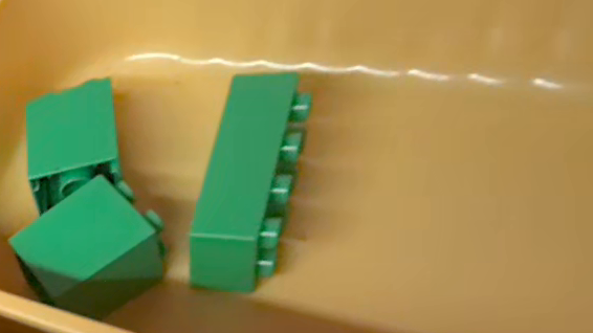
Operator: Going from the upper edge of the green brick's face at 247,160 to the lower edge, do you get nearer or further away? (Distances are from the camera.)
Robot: nearer
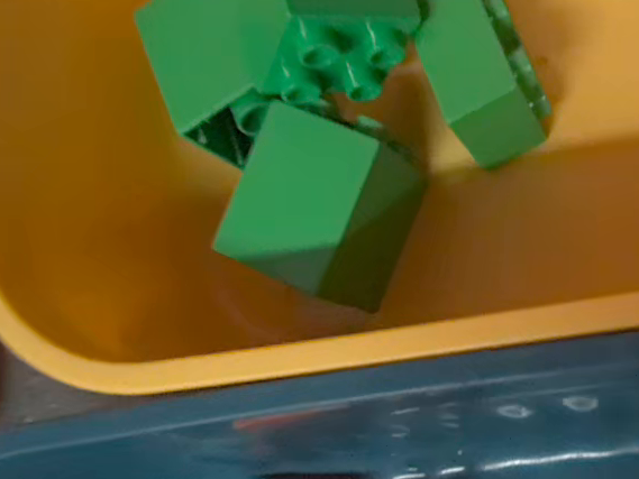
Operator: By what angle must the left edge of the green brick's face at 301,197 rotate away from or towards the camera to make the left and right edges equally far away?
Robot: turn it towards the camera by 30°
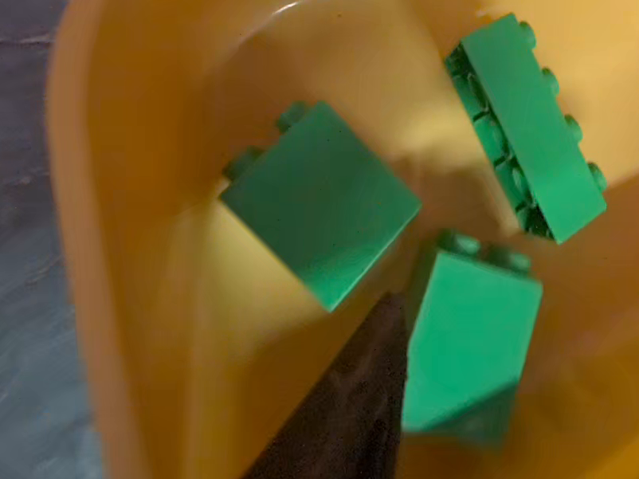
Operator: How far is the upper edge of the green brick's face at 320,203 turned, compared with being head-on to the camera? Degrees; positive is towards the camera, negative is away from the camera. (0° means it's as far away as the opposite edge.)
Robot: 2
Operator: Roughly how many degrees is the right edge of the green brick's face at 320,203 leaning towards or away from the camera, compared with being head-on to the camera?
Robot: towards by 1°
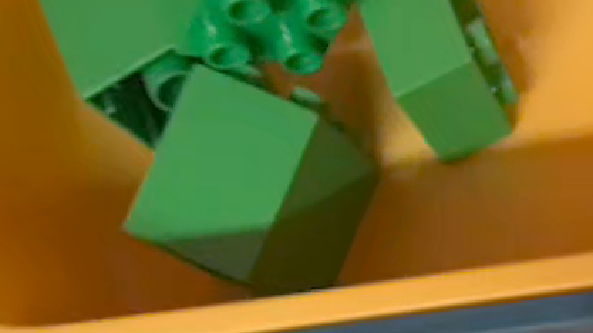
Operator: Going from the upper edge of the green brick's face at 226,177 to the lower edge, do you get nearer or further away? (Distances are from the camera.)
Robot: nearer
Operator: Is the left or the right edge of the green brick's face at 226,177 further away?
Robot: left
